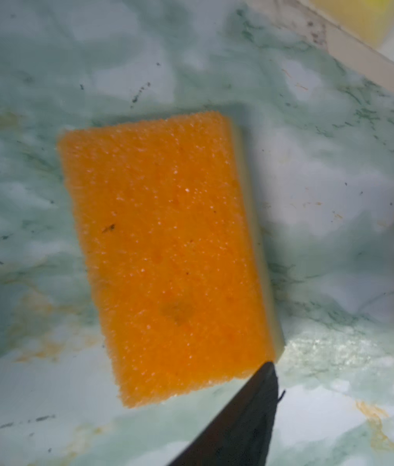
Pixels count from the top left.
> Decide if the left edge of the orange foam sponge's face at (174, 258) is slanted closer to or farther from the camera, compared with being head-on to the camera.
Farther from the camera
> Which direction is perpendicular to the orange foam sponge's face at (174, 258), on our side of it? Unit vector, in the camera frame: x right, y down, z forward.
x=-0.43, y=0.08, z=-0.90
